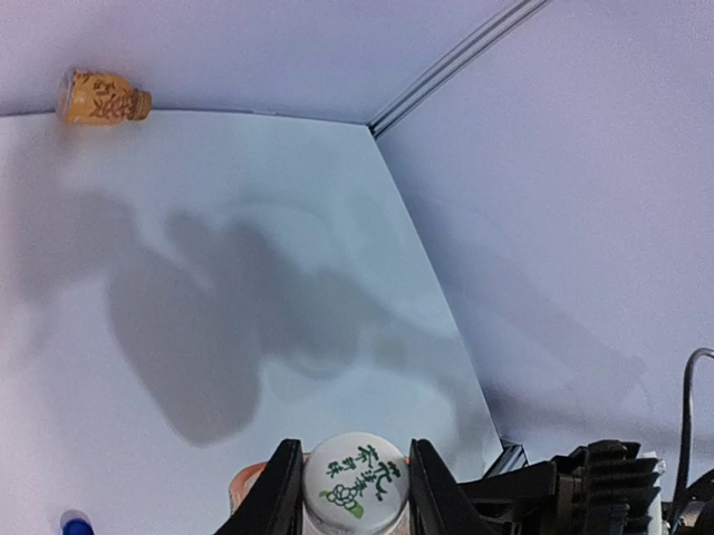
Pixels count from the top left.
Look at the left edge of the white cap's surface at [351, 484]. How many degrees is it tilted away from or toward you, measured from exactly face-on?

3° toward.

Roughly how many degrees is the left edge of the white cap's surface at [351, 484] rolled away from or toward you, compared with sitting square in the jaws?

3° toward.

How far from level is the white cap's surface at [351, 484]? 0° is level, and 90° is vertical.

37°.

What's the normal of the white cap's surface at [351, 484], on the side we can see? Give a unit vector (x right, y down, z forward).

(0.06, -0.64, -0.77)

